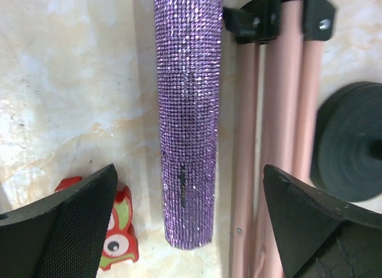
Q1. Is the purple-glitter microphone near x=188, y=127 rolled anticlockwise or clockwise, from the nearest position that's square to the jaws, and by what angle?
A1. 0 deg.

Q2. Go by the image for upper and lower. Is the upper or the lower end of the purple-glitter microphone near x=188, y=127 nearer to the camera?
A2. Upper.

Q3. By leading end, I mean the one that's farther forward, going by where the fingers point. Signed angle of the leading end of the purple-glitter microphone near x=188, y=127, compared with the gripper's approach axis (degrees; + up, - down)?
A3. 54

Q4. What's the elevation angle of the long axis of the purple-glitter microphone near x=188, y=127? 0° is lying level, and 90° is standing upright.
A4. 0 deg.

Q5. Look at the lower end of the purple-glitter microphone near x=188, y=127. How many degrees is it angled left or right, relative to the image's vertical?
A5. 0 deg.

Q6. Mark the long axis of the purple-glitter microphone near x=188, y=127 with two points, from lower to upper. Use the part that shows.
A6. x=189, y=248 and x=188, y=0

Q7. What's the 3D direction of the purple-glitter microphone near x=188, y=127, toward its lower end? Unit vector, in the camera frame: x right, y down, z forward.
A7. (0.00, 0.97, 0.23)

